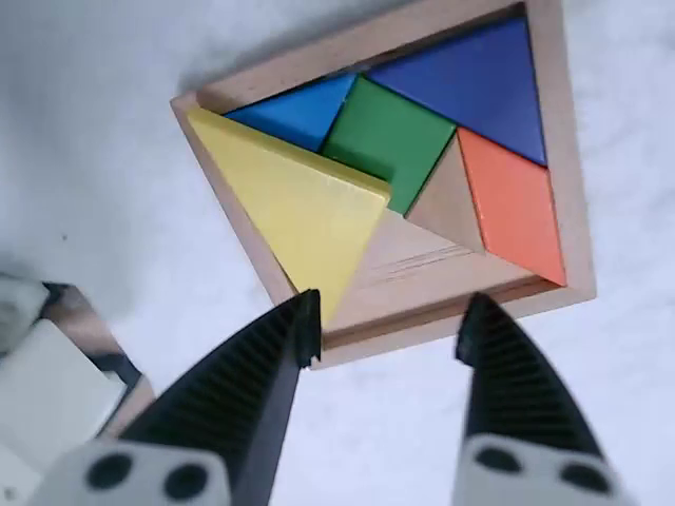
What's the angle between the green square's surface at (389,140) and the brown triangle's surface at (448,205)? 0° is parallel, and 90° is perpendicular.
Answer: 1 deg
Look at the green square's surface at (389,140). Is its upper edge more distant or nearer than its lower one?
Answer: nearer
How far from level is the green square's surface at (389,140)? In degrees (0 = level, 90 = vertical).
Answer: 4 deg
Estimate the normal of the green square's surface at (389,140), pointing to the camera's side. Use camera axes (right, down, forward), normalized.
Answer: (-0.11, 0.48, -0.87)
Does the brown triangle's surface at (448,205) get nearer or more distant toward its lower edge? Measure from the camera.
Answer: more distant
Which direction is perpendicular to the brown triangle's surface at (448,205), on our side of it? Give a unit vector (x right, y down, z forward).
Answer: (-0.11, 0.46, -0.88)
